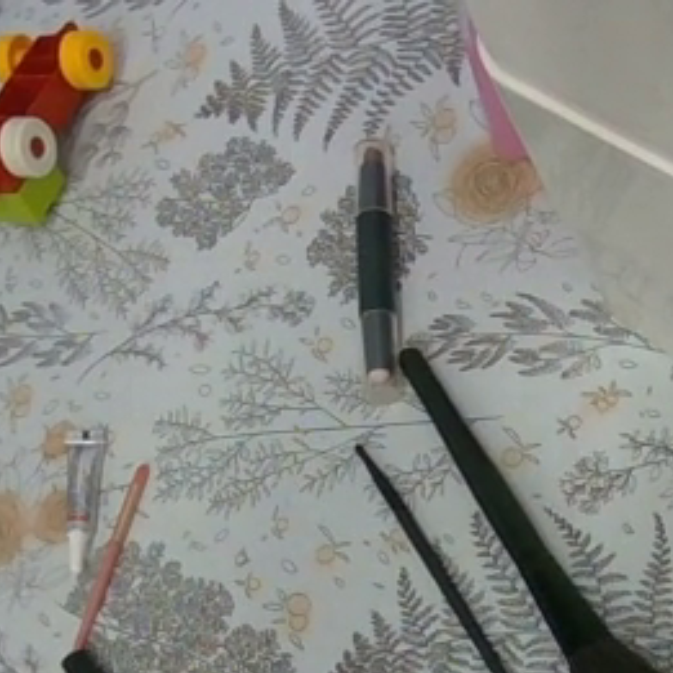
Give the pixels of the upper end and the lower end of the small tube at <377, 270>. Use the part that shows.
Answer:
<371, 140> and <383, 393>
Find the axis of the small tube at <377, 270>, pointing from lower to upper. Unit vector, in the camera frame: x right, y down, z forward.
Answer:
[-0.03, -0.88, 0.48]
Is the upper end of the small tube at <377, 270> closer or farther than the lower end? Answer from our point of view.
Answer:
Farther
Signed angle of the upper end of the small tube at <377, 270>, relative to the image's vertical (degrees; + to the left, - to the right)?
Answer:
3
